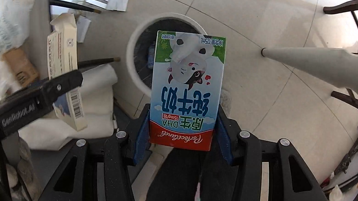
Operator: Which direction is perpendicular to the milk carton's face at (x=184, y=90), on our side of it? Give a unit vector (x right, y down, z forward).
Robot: [-0.11, 0.22, -0.97]
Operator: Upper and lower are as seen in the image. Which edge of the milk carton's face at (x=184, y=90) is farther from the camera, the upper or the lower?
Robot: lower
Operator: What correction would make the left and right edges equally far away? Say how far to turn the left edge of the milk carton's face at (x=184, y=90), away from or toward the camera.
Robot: turn it 4 deg toward the camera
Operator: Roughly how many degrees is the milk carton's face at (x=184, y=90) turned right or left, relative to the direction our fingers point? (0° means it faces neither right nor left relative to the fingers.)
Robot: 5 deg left
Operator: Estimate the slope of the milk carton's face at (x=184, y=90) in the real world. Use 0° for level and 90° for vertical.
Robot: 9 deg
